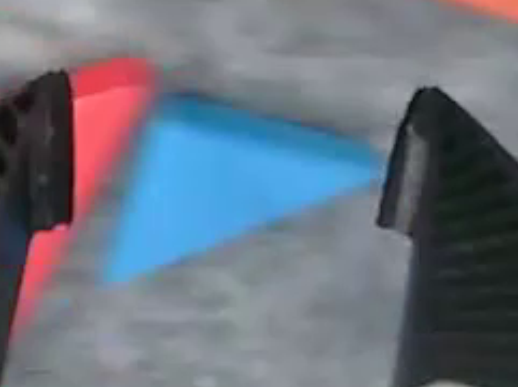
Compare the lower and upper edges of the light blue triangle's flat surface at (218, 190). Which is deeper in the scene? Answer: Lower
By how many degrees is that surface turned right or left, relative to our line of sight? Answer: Right by 4 degrees
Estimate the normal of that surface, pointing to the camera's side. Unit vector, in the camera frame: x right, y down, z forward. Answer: x=0.08, y=0.64, z=-0.76
